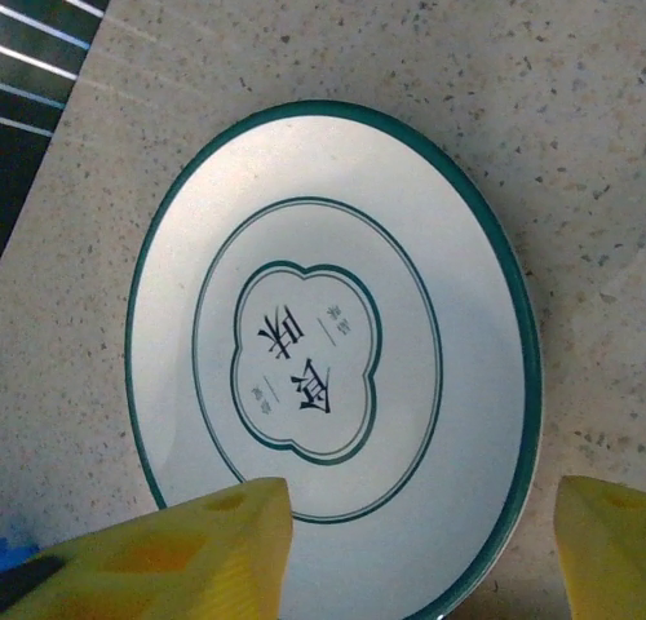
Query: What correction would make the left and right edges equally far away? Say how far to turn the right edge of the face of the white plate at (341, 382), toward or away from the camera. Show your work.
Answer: Normal (right, down, forward): [-0.64, 0.02, -0.76]
Result: Turn it 38° away from the camera
